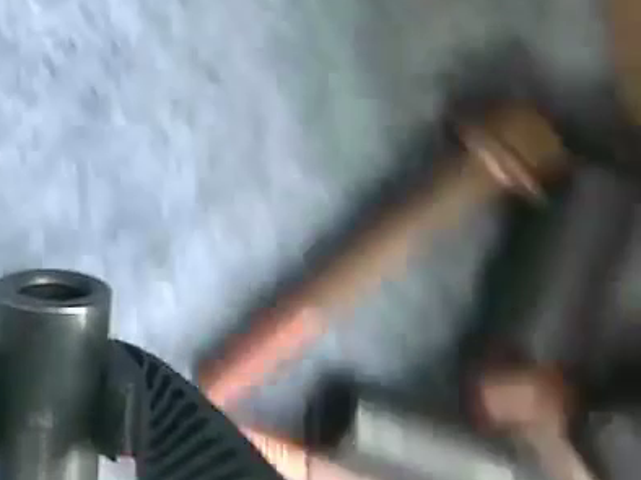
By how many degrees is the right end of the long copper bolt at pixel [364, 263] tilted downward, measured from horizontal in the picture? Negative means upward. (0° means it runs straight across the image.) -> -39
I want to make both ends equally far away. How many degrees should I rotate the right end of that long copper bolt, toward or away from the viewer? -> Turn it toward the viewer by 2°
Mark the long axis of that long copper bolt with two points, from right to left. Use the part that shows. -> [544, 116] and [205, 393]
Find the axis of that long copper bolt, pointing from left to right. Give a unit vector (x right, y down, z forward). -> (0.76, -0.66, 0.00)
